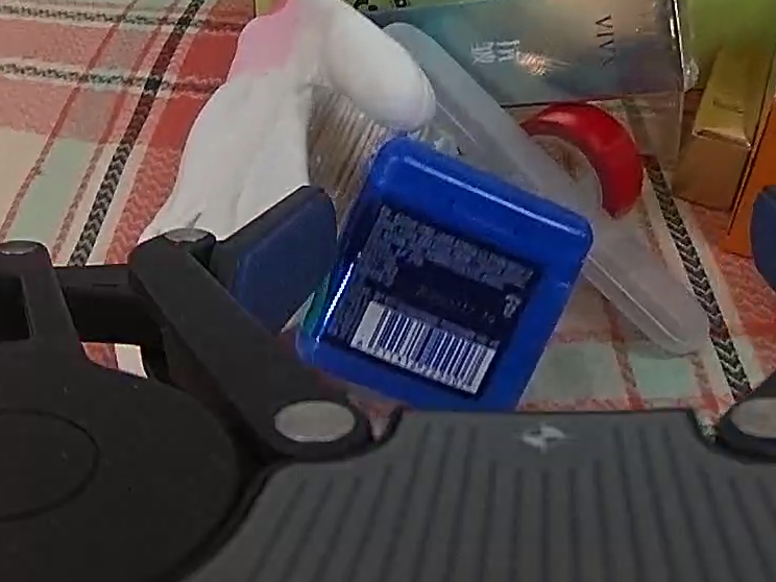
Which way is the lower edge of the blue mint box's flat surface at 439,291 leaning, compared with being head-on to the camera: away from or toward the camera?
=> Away from the camera
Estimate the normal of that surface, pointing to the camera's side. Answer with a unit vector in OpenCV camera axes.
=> x=0.01, y=0.26, z=-0.97
